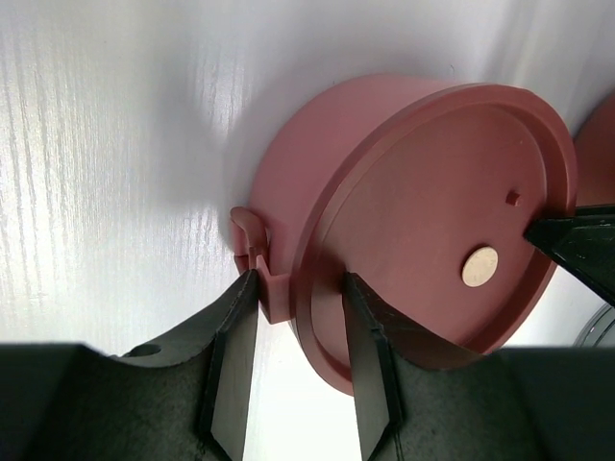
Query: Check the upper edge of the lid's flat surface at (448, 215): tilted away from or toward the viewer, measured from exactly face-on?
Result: toward the viewer
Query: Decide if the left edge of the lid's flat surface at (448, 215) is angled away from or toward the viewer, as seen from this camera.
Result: toward the viewer
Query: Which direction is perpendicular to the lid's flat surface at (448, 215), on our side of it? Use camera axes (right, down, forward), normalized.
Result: x=0.38, y=0.37, z=-0.85
